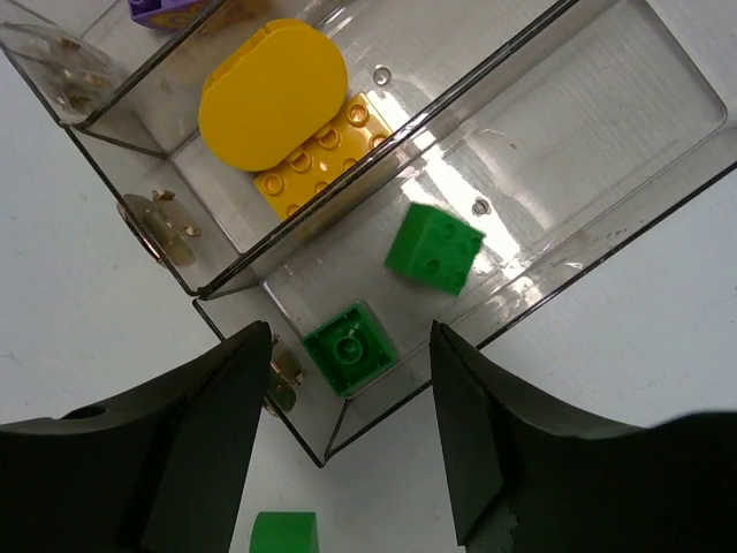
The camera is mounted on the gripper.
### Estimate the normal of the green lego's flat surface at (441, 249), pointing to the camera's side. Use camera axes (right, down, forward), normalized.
[0.26, 0.25, -0.93]

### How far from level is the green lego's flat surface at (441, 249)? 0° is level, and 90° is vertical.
24 deg

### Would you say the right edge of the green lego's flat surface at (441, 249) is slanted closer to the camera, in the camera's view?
no

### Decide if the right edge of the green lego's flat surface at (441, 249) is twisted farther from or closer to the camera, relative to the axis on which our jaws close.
farther

